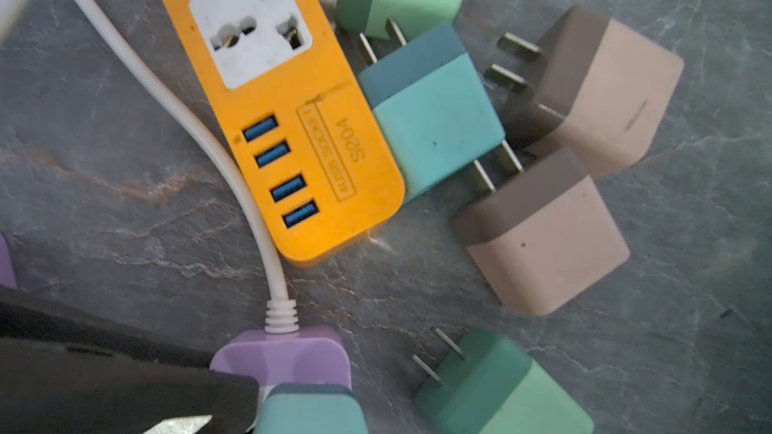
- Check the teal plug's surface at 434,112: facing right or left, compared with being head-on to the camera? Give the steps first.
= Normal (right, down, forward): (0.24, -0.16, -0.96)
Result: right
